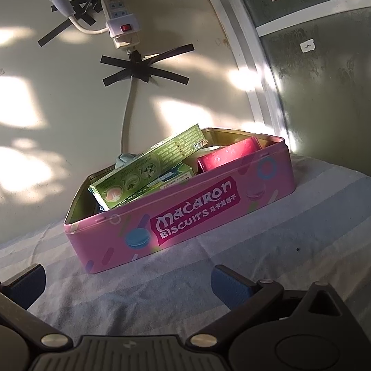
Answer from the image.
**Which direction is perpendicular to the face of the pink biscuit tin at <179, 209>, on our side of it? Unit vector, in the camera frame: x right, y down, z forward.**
(0.25, 0.23, -0.94)

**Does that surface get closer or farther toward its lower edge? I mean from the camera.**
Farther.

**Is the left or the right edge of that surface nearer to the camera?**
Left.

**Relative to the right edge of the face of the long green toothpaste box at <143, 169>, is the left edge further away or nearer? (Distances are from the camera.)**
Nearer.

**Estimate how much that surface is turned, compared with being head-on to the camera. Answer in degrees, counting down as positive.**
-6

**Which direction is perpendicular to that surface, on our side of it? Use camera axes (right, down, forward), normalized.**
(0.53, -0.03, -0.85)

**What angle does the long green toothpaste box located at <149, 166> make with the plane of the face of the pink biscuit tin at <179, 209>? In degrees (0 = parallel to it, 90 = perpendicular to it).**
22°.

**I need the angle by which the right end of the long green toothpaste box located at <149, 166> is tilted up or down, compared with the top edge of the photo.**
Up by 34°.

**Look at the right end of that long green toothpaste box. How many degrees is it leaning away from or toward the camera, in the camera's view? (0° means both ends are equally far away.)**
Away by 25°.

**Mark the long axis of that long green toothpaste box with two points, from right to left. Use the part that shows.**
<202, 131> and <97, 202>

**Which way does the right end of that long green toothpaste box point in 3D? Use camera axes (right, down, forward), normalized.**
(0.71, -0.54, 0.46)

